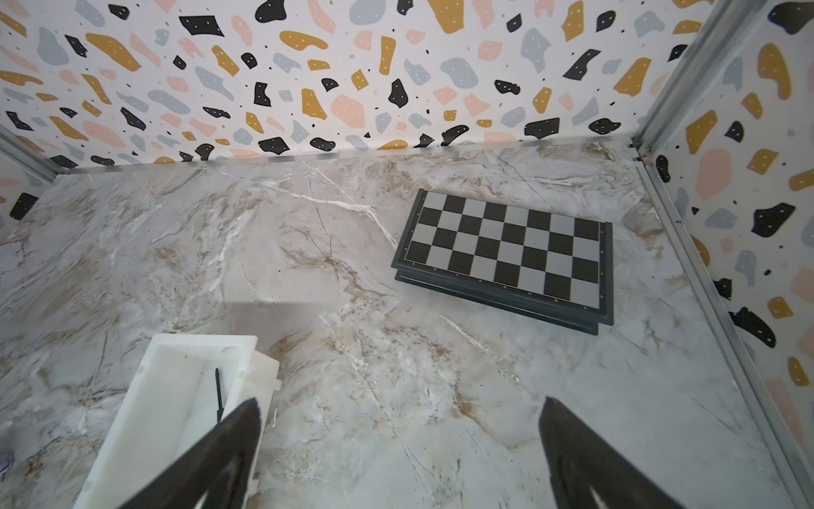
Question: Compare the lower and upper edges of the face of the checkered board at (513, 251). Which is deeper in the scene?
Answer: upper

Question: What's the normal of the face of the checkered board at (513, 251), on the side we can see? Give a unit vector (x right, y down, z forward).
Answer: [-0.11, -0.50, -0.86]

